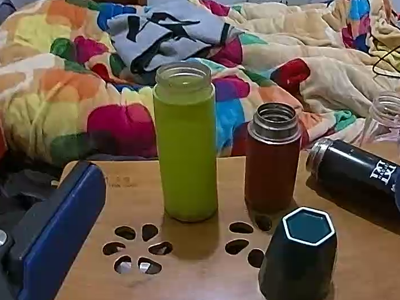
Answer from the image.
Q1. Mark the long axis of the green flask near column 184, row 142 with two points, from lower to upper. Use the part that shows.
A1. column 189, row 221 and column 182, row 61

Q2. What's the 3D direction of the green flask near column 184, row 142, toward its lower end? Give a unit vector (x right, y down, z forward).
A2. x=0.01, y=0.82, z=0.58

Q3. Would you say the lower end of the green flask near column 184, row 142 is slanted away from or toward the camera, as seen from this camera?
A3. Away from the camera.

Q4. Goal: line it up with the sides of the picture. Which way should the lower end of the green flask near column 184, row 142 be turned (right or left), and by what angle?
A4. Turn it 2 deg left.

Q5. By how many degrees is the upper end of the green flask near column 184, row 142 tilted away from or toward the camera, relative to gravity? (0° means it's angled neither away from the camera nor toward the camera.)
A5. 3 deg away from the camera.

